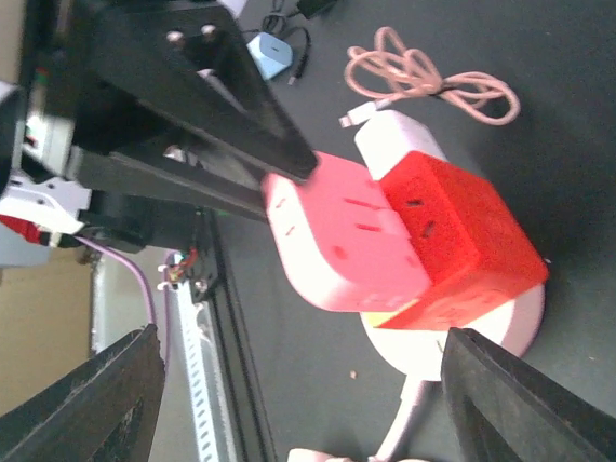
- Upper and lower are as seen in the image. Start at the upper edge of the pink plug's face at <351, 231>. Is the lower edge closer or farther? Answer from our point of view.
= Closer.
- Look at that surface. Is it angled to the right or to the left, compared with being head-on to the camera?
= Right.
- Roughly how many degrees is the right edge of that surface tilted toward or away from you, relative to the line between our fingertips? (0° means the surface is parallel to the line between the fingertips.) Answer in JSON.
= {"direction": "away", "degrees": 35}
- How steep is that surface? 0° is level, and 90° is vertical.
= 89°.
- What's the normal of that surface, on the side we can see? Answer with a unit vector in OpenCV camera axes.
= x=0.58, y=-0.55, z=-0.61
